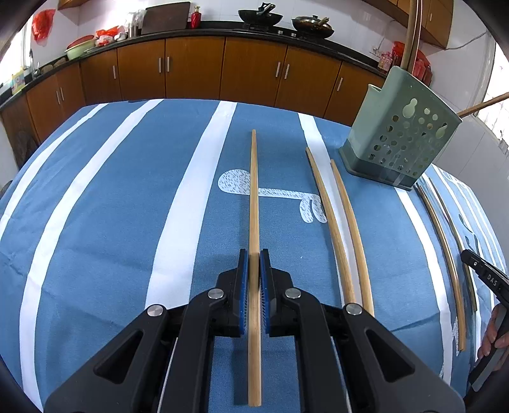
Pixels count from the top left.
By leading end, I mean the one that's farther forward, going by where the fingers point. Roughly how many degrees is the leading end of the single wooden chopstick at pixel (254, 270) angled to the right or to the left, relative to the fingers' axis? 0 deg
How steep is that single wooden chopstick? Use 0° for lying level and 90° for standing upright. 0 deg
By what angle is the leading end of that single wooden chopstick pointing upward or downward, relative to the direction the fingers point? Up by 35 deg
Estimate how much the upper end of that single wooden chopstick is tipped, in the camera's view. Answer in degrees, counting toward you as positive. -37
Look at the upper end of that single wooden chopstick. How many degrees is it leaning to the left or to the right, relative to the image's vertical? 0 deg
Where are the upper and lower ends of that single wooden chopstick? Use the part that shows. (254, 129) and (254, 406)
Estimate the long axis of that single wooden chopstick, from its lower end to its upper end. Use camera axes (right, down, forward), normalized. x=0.00, y=-0.77, z=0.64
